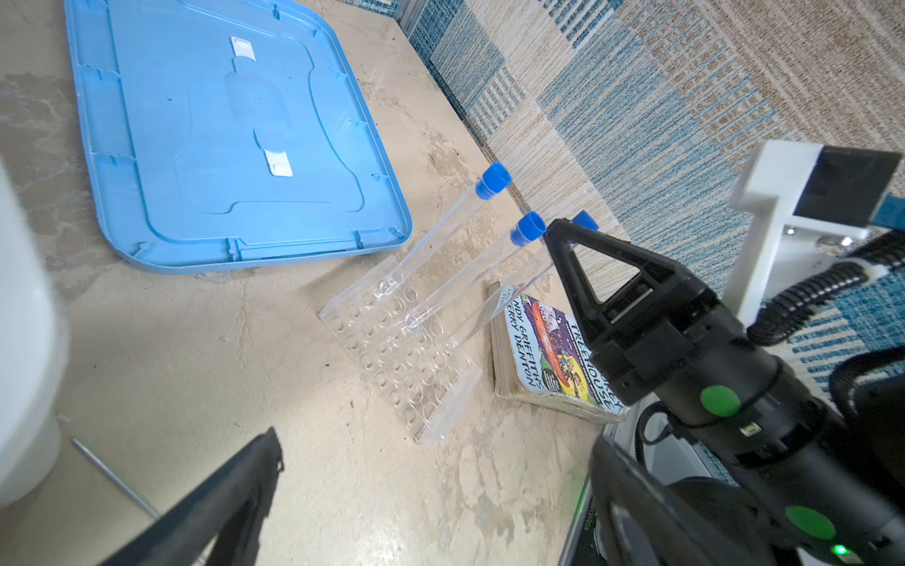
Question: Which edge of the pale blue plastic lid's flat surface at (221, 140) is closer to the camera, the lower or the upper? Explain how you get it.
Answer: Normal (right, down, forward): (0.61, -0.42, -0.67)
Result: Lower.

